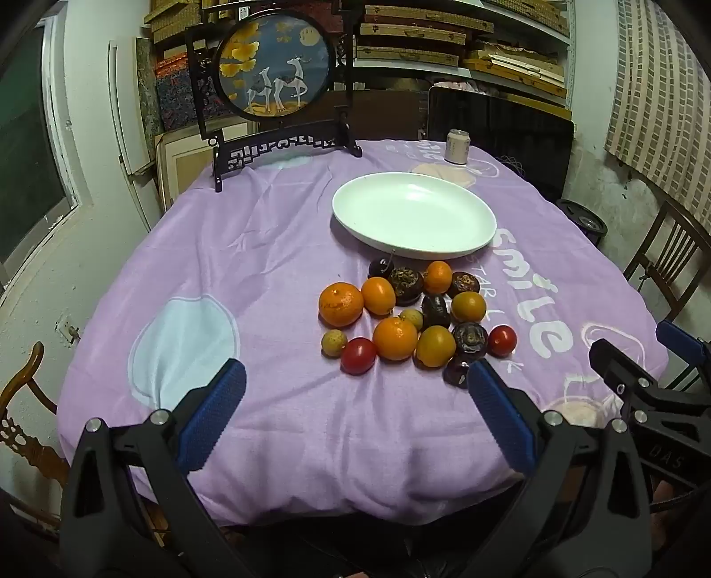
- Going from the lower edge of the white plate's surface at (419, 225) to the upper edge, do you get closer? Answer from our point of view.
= nope
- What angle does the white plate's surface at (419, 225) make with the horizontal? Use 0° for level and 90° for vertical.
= 2°
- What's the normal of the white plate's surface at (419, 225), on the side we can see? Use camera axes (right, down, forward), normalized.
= x=0.00, y=-0.70, z=-0.72
